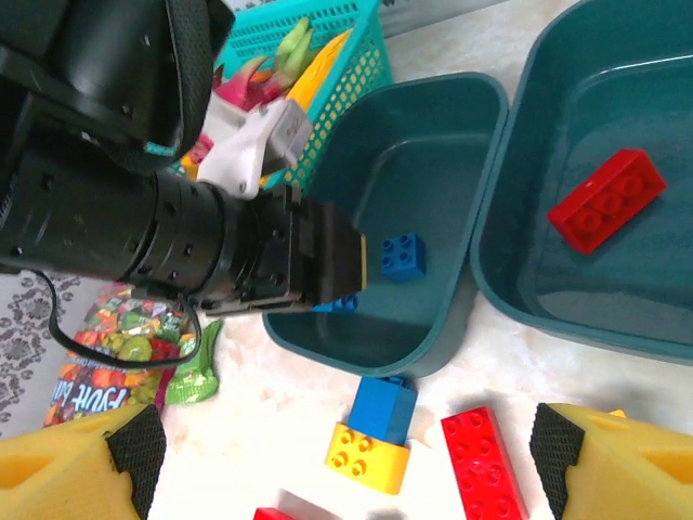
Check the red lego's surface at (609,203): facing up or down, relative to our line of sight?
Down

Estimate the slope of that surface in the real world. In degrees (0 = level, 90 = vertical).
55 degrees

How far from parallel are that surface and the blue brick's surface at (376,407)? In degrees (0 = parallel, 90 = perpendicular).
53 degrees

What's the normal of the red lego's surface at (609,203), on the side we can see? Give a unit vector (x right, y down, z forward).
[0.01, 0.30, -0.95]

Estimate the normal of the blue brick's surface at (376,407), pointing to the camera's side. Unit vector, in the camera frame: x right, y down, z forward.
[-0.53, -0.38, -0.75]

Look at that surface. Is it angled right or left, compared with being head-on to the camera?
Left

